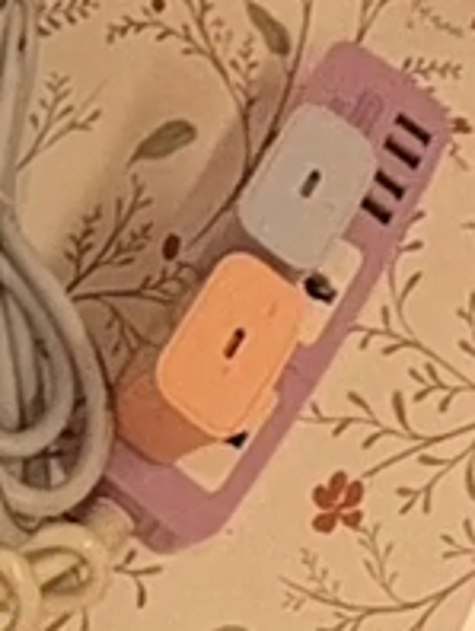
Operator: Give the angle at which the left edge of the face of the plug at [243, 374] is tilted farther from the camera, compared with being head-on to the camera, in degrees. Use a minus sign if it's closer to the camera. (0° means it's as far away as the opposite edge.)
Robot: -23
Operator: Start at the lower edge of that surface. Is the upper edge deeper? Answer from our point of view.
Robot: yes
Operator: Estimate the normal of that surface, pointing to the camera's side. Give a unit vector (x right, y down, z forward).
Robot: [0.37, -0.26, -0.89]
